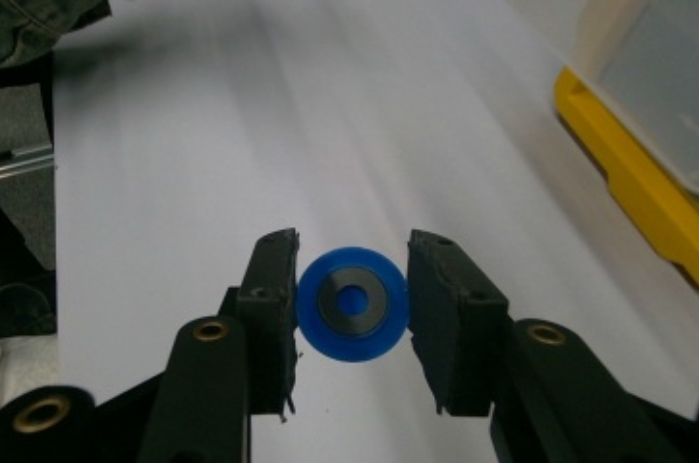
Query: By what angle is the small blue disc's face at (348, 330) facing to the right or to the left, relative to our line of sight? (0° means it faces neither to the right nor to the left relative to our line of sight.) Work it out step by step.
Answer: Normal (right, down, forward): x=-0.17, y=-0.21, z=-0.96
Result: 10° left
